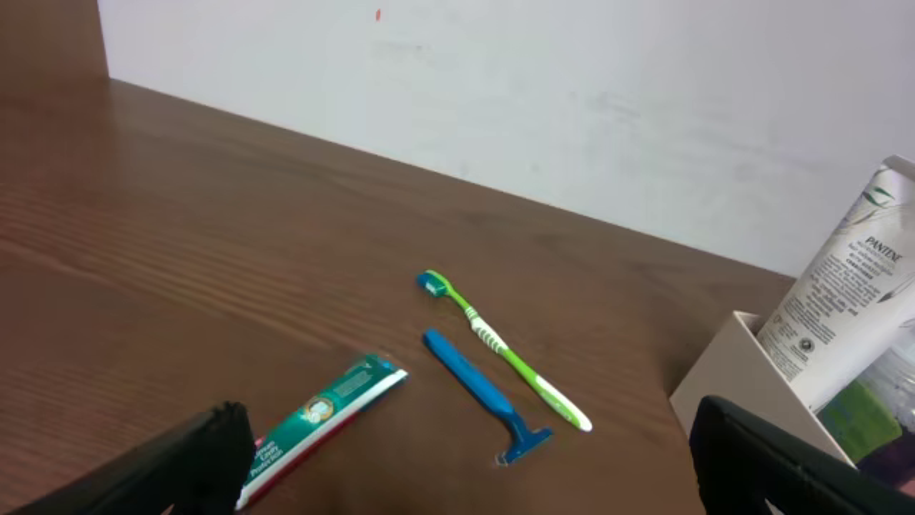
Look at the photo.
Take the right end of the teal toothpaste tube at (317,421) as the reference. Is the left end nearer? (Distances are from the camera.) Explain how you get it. Ends: left (228,497); right (393,356)
Axis, right to left (right, down, forward): x=-0.47, y=0.33, z=-0.82
Result: Yep
